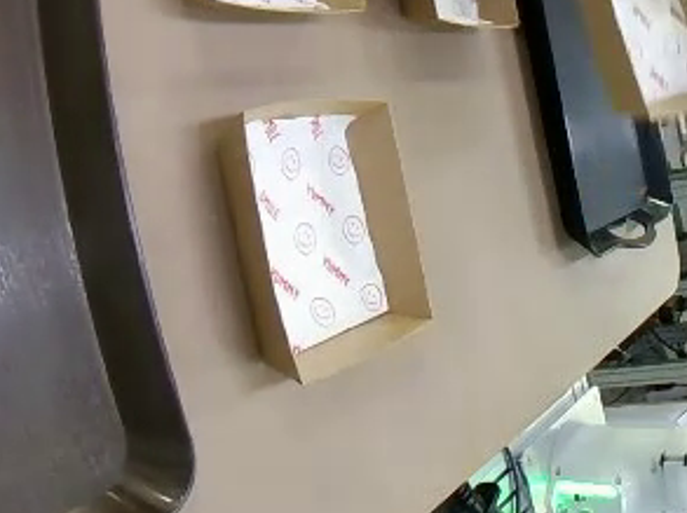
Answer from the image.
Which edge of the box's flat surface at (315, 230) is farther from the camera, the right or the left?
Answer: the right edge
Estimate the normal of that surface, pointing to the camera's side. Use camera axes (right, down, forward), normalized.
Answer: x=0.76, y=-0.11, z=-0.64
